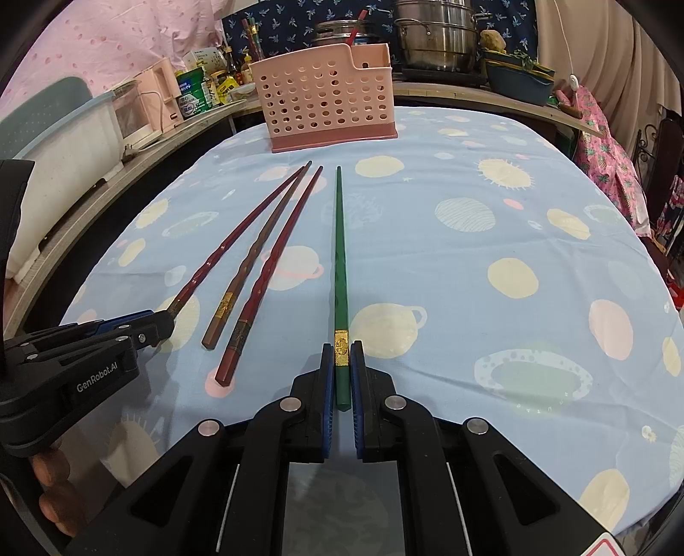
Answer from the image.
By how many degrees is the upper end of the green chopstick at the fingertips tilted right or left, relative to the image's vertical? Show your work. Ends: upper (338, 166); lower (343, 411)
Result: 1 degree left
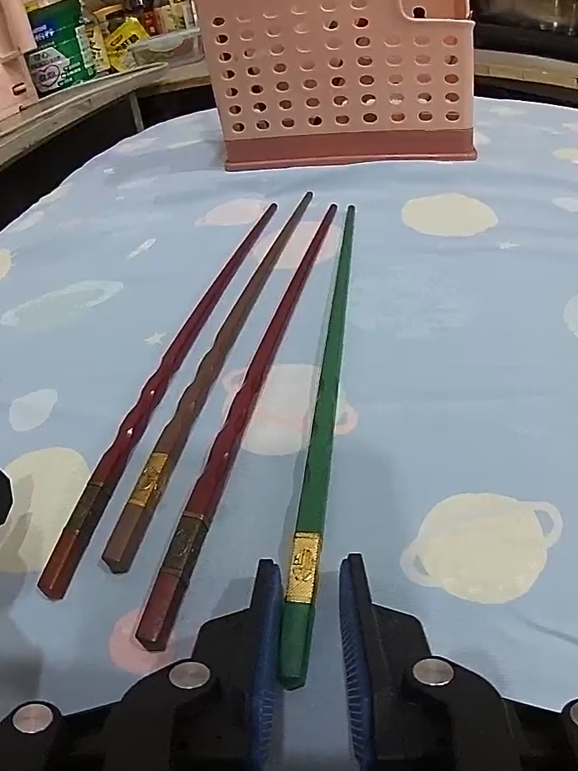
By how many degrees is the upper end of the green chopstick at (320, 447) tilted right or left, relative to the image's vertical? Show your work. Ends: upper (351, 205); lower (288, 688)
Result: 7 degrees right
